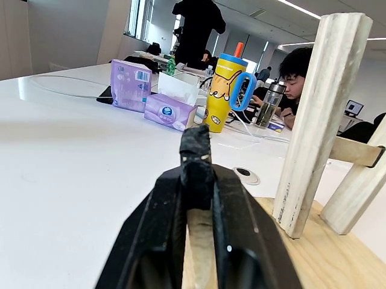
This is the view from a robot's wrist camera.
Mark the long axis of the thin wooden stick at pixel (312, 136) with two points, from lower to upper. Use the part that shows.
(281, 232) and (348, 13)
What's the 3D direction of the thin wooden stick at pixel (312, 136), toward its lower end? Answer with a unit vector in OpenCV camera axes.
[-0.06, 0.95, 0.31]
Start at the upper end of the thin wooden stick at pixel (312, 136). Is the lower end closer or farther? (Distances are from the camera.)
Farther
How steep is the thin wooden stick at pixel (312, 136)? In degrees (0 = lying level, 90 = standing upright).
75°
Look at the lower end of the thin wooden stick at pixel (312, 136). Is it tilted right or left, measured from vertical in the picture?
Left
